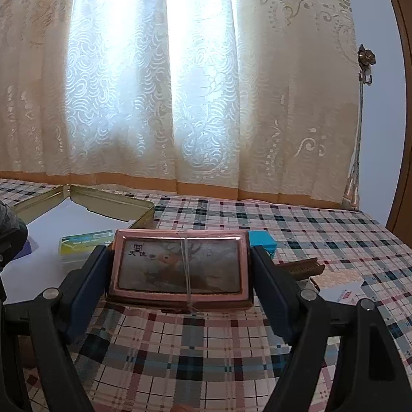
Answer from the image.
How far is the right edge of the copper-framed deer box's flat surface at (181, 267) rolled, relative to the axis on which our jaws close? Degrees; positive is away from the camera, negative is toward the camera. -5
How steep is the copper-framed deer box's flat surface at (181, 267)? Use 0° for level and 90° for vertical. 35 degrees
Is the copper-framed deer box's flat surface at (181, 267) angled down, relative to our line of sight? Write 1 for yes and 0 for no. 0
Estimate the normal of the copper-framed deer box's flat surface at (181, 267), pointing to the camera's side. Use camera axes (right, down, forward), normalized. [0.02, -0.54, -0.84]
